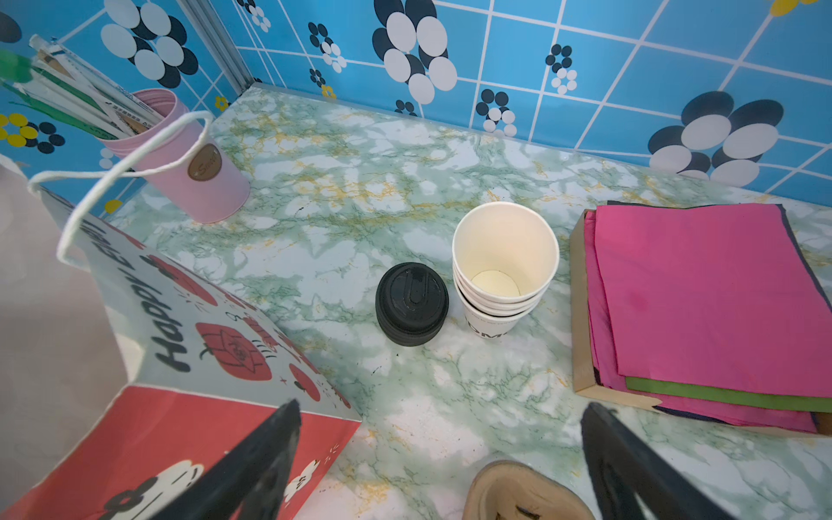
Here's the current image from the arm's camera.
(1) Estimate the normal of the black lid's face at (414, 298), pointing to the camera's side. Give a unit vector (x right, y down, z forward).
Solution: x=0.18, y=-0.42, z=-0.89
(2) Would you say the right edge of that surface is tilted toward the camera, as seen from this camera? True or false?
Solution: false
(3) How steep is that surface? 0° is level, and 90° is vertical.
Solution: 18 degrees
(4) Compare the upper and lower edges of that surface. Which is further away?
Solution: the upper edge
